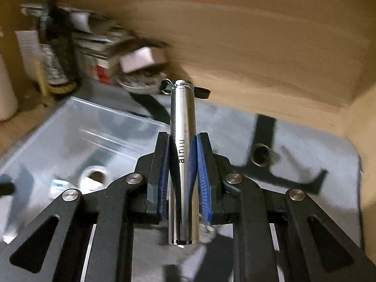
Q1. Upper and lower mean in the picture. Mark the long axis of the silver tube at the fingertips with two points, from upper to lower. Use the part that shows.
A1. (182, 80) and (183, 244)

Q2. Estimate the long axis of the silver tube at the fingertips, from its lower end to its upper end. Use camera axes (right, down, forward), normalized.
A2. [-0.02, -0.93, 0.37]

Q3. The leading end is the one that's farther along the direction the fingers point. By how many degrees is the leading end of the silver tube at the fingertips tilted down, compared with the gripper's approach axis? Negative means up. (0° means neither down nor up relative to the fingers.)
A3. -39

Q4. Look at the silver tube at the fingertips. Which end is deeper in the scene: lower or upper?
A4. upper

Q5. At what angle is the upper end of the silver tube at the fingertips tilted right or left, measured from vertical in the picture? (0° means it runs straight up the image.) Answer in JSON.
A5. {"direction": "none", "degrees": 0}

